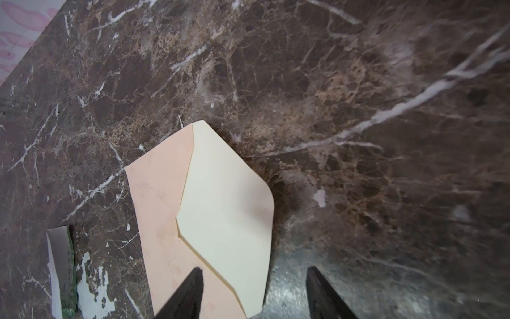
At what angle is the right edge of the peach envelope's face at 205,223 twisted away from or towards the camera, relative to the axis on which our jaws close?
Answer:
towards by 26°
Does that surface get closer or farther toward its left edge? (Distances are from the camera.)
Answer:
farther
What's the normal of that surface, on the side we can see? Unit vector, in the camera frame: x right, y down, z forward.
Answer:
[-0.43, -0.01, -0.90]
